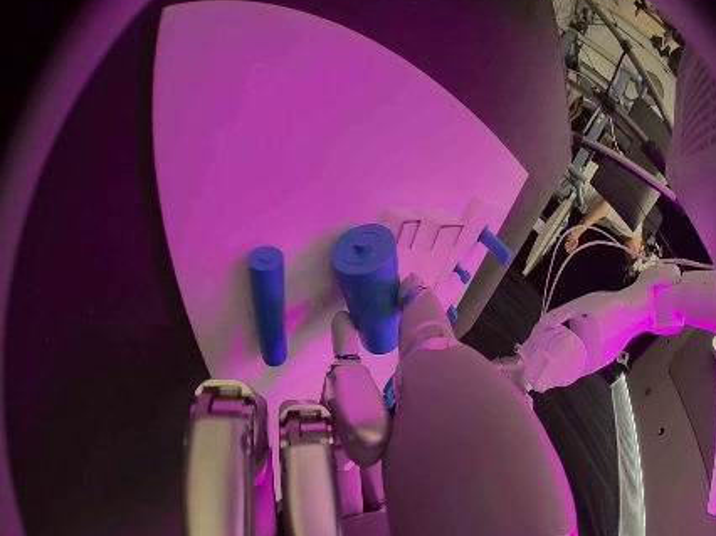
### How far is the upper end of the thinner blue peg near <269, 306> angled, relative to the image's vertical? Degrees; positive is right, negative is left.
-5

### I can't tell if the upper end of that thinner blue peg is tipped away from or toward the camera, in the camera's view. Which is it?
Toward.

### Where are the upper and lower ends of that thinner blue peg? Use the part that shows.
<266, 246> and <276, 366>

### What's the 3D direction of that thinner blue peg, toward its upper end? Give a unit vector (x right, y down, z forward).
[0.20, -0.83, -0.52]

